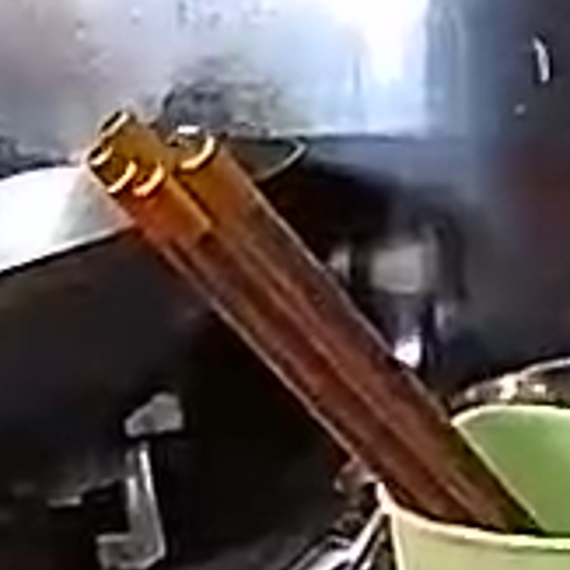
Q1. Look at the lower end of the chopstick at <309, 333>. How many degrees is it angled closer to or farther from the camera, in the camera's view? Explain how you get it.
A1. Ends: lower <507, 551>; upper <115, 115>
Axis, upper to lower (right, down, forward): (0.60, 0.66, 0.45)
Result: 29 degrees farther from the camera

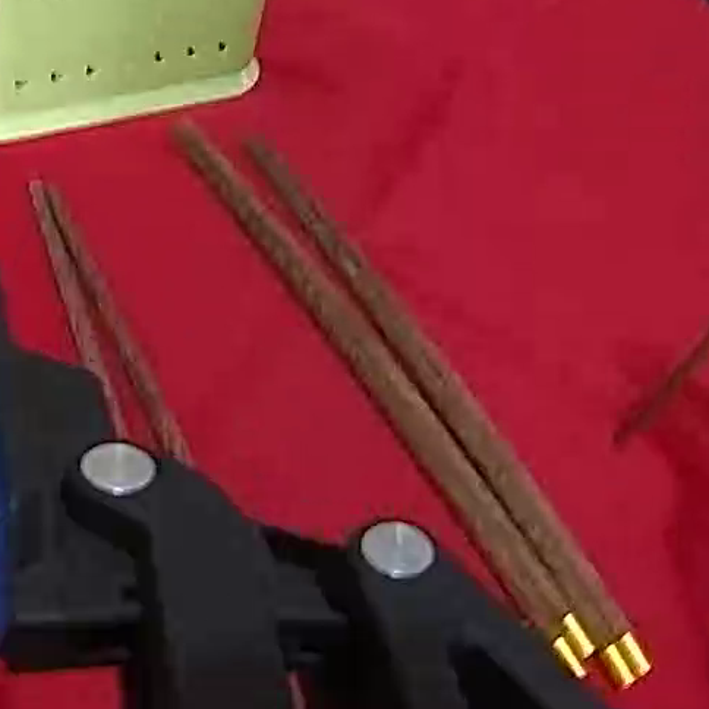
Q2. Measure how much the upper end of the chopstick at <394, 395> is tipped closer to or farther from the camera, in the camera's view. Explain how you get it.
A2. Ends: upper <179, 125>; lower <587, 670>
Axis, lower to upper (right, down, forward): (-0.59, -0.74, 0.32)
Result: 17 degrees farther from the camera

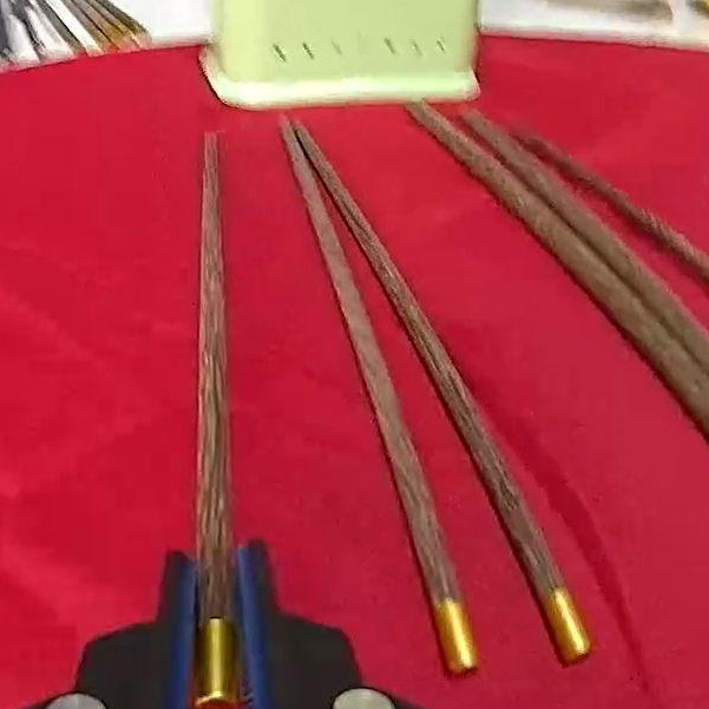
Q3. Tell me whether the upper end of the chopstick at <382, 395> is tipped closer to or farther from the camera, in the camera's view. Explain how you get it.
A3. Ends: upper <282, 123>; lower <464, 673>
Axis, lower to upper (right, down, forward): (-0.22, -0.68, 0.70)
Result: farther from the camera

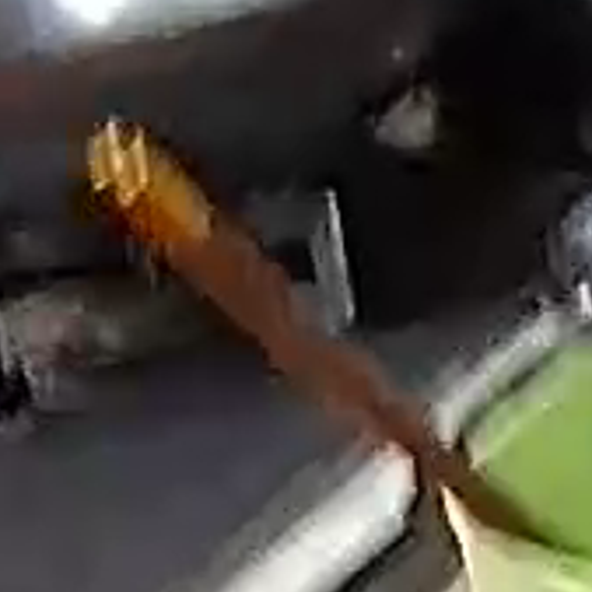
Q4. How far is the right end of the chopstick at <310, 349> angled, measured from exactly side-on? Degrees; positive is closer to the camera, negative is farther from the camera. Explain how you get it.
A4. Ends: right <542, 551>; left <86, 141>
Axis, left to right (right, down, forward): (0.63, 0.56, 0.54)
Result: -34

